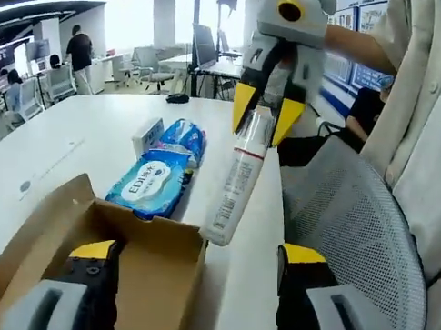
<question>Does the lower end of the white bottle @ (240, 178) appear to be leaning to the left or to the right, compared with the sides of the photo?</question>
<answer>To the left.</answer>
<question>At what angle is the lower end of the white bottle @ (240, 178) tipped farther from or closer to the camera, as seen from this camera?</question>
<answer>7° closer to the camera.</answer>
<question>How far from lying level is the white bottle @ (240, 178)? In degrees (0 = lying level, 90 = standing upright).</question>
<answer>43°.</answer>
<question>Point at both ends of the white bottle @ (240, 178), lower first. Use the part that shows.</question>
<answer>(214, 243) and (261, 111)</answer>
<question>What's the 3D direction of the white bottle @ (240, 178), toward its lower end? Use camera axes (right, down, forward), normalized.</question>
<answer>[-0.34, 0.93, -0.13]</answer>
